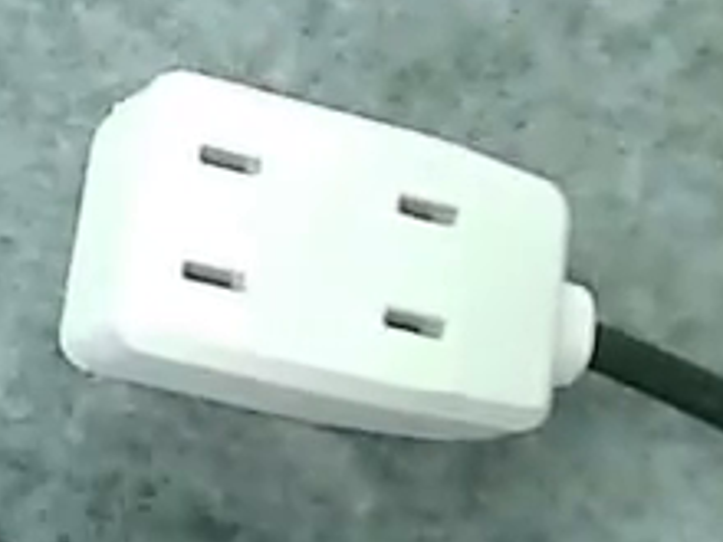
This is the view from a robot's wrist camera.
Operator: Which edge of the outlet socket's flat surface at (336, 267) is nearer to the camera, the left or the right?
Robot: the left edge
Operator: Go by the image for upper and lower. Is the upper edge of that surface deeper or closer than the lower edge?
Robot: deeper
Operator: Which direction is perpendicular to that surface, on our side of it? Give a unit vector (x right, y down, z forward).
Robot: (0.46, -0.14, -0.88)
